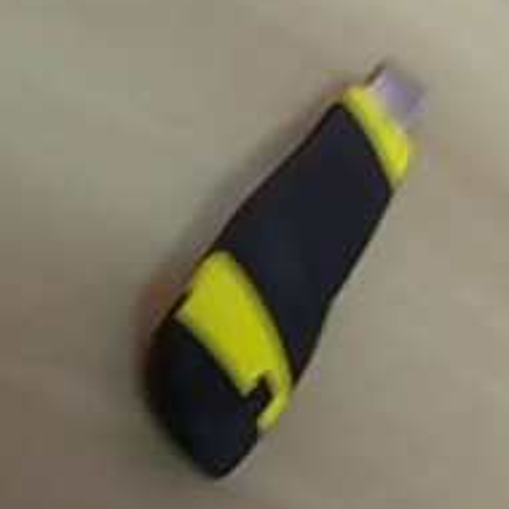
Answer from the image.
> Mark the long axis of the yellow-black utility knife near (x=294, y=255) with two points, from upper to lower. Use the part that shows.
(x=401, y=69) and (x=169, y=437)
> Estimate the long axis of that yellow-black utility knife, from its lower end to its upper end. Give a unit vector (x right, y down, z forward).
(0.47, -0.60, 0.65)
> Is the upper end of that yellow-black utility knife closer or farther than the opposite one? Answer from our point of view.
Farther.
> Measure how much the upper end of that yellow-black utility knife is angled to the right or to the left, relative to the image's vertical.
32° right.
